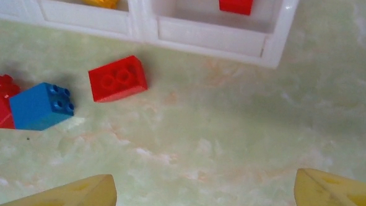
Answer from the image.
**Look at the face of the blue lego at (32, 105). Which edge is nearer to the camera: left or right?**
The right edge.

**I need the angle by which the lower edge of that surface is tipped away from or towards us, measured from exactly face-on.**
Towards us by 11 deg.

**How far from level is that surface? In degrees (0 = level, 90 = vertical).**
1 deg.

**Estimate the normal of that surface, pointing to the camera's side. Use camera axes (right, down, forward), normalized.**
x=-0.19, y=-0.14, z=-0.97

